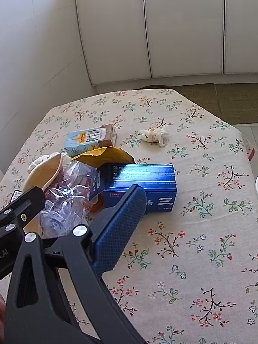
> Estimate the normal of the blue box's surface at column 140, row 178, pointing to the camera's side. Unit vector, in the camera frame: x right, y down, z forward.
x=0.05, y=-0.69, z=-0.72
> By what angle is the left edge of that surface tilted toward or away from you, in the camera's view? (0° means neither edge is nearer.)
6° toward.
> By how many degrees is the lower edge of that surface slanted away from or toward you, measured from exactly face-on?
42° toward.
